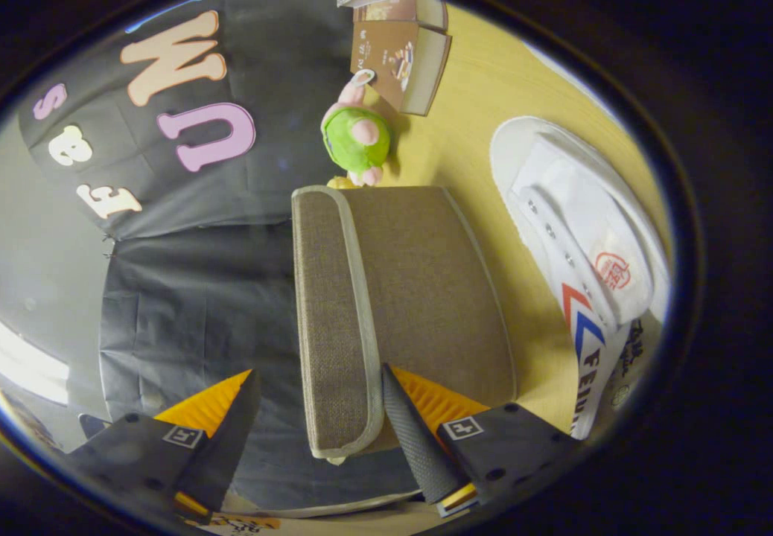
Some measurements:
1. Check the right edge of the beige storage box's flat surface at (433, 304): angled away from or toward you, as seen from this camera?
away
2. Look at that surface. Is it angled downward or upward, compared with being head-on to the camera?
up
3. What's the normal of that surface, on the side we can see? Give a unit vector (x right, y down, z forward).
(0.35, -0.46, -0.82)
